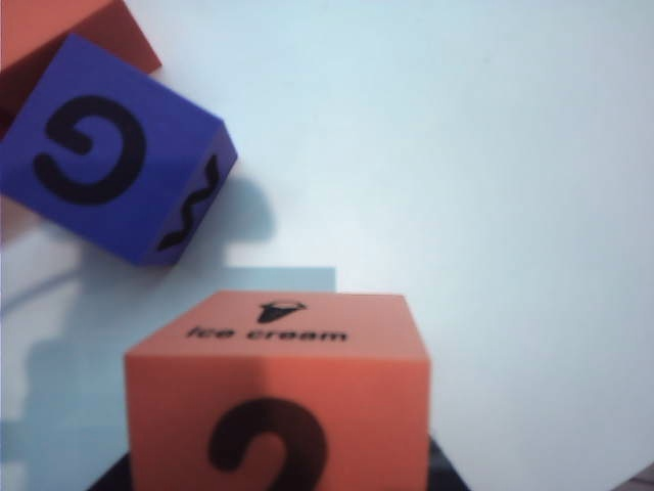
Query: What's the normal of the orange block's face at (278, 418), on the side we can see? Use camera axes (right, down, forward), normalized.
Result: (-0.05, 0.08, -1.00)
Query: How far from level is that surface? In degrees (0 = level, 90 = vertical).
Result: 11 degrees
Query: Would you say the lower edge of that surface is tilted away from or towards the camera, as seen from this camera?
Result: away
